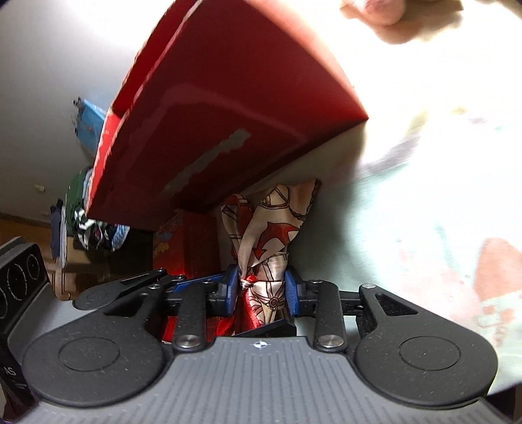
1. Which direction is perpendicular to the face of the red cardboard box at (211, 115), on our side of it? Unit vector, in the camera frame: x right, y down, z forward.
(0.14, 0.92, -0.37)
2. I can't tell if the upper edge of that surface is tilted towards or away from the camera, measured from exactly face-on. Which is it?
Towards.
